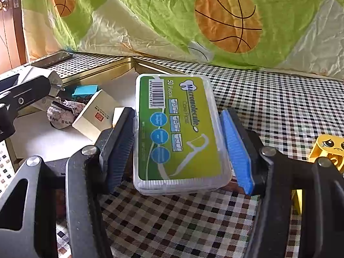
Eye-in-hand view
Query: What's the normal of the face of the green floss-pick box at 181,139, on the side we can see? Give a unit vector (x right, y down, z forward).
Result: [0.02, -0.43, -0.90]
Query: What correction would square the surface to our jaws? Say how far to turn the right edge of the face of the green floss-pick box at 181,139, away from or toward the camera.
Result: Turn it 2 degrees toward the camera.
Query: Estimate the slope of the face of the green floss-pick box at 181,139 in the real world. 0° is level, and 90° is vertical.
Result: 26 degrees.
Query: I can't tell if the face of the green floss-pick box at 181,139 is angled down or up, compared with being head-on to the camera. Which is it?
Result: Up.
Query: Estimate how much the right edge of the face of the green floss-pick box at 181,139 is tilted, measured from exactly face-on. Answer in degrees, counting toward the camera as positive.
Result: -4
